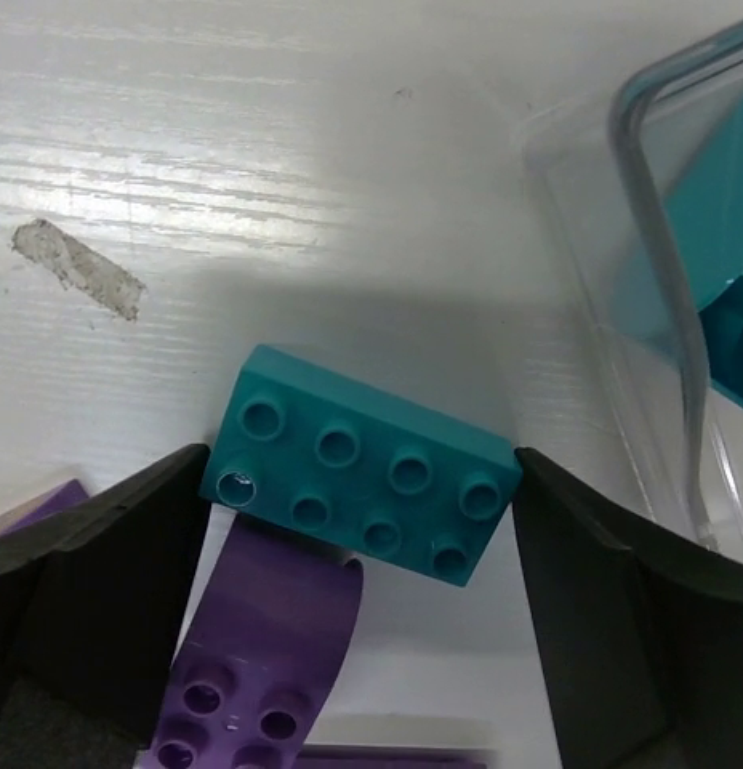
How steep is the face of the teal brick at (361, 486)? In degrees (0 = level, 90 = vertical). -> 2 deg
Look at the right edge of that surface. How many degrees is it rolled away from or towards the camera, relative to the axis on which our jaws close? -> 1 deg away
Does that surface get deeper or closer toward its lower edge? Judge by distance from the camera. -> deeper
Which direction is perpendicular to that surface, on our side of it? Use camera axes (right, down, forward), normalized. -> (0.00, 0.27, -0.96)
